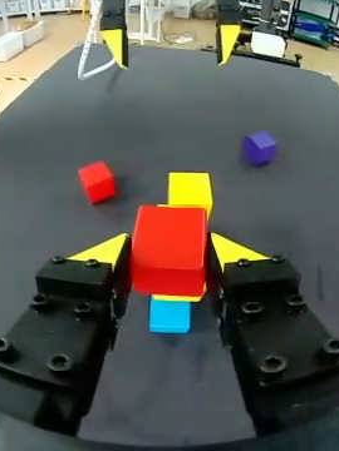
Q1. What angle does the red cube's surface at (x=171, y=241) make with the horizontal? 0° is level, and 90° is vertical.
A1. 7 degrees

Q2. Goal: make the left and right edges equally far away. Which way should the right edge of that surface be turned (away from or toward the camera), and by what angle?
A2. turn it 4 degrees away from the camera

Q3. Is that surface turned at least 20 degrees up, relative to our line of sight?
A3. yes

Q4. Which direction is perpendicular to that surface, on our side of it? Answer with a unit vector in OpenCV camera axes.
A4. x=-0.06, y=-0.58, z=-0.81

